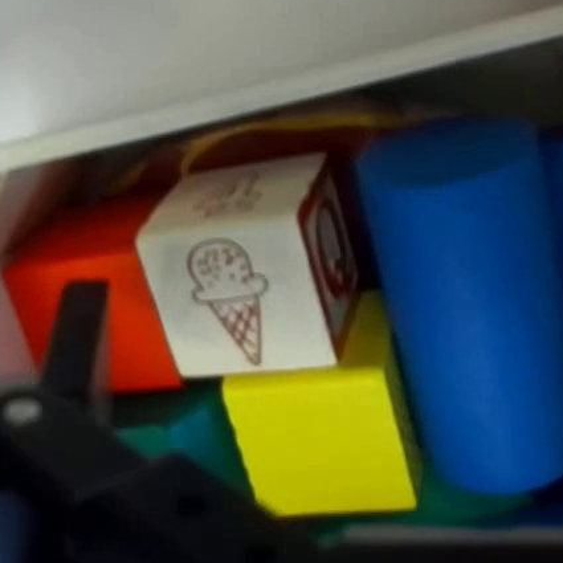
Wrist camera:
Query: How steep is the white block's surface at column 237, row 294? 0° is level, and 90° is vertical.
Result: 10°
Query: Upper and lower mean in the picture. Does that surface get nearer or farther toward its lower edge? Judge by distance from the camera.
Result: Farther
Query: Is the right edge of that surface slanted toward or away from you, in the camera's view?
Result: Toward me
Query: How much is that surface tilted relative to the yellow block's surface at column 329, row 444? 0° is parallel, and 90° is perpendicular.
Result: 1°
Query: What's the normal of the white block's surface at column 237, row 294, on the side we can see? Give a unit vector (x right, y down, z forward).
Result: [-0.15, 0.36, -0.92]
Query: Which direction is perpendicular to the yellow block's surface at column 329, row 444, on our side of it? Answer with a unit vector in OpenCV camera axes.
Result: [-0.15, 0.38, -0.91]
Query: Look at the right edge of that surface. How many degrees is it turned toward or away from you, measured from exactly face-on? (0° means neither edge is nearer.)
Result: 7° toward me
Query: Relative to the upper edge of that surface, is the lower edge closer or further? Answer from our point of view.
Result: Further
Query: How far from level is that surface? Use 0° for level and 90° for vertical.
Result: 11°
